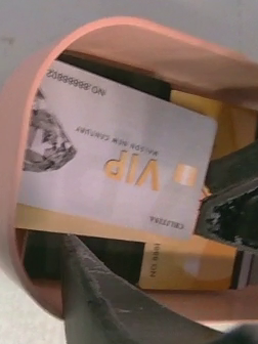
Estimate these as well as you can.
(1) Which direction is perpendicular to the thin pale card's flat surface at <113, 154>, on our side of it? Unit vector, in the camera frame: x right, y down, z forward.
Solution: (0.56, 0.06, -0.83)
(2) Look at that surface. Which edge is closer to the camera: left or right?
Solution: left
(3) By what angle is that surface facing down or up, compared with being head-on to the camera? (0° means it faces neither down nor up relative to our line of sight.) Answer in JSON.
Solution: {"direction": "down", "degrees": 1}
